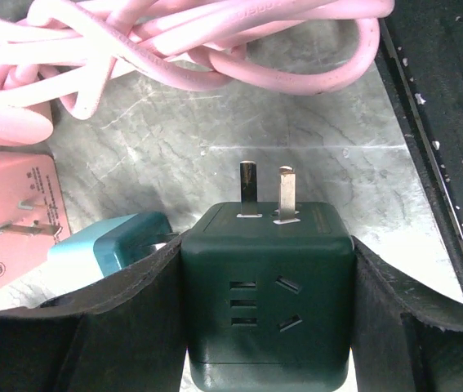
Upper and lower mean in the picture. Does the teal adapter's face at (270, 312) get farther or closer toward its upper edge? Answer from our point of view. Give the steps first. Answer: Normal (right, down, forward): (-0.15, 0.21, -0.97)
Result: Closer.
